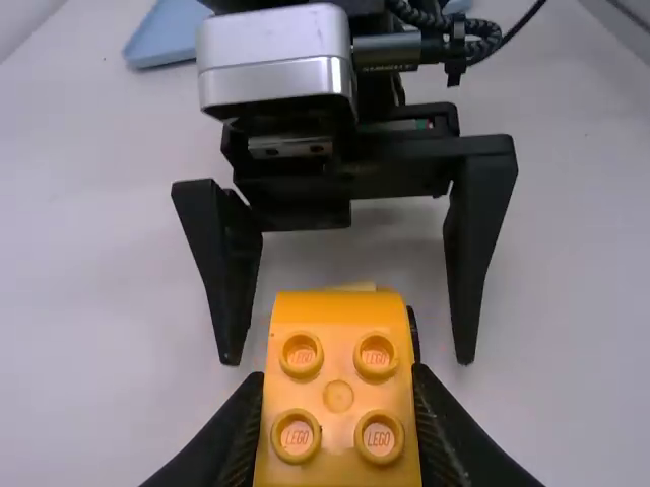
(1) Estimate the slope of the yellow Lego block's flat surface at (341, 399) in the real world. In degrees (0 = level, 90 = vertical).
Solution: 10 deg.
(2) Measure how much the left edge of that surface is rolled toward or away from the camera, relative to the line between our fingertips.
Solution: 1 deg away.
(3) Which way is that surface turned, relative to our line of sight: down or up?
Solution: Up.
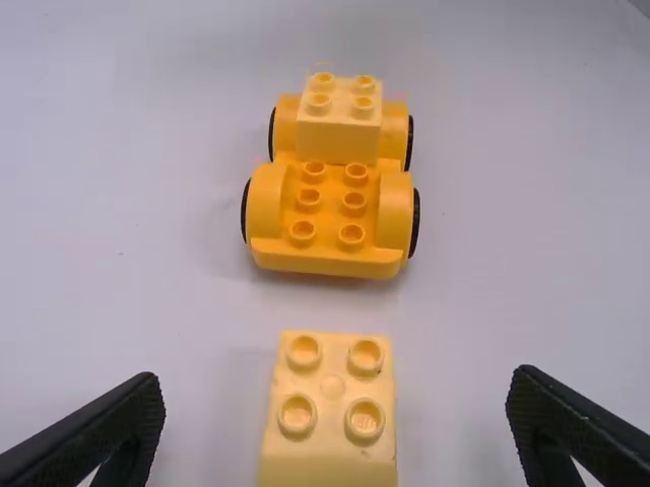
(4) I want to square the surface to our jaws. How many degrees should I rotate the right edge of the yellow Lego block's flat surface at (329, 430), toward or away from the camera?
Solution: Turn it 4 deg toward the camera.
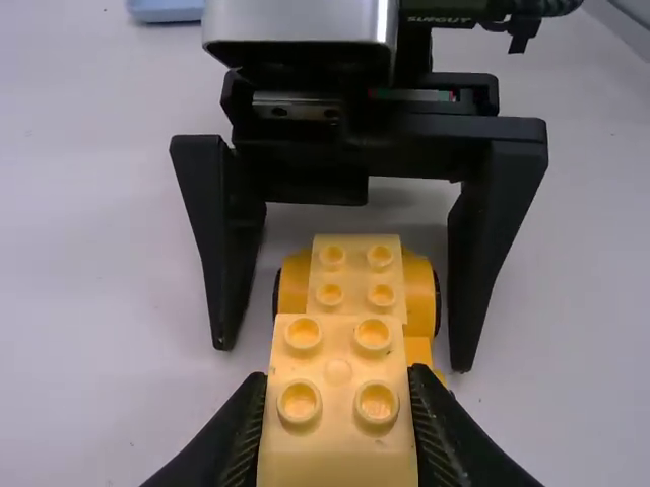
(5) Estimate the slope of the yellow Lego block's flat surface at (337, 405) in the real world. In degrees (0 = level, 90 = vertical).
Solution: 5 deg.
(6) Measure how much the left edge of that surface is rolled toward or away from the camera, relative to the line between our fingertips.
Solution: 0 deg.
